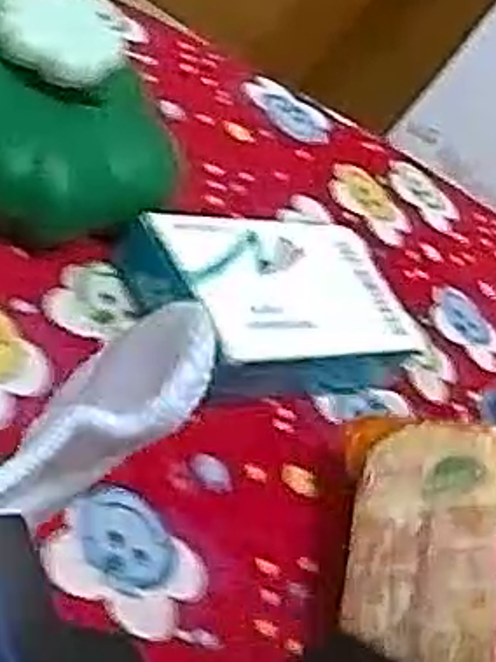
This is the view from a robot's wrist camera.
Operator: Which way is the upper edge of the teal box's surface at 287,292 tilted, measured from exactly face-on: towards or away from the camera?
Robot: Away
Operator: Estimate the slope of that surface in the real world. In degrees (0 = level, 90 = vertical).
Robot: 1°
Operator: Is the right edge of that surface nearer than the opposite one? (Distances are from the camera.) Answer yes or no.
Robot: No
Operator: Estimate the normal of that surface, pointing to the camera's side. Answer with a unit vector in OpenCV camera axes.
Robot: x=0.59, y=-0.60, z=-0.54
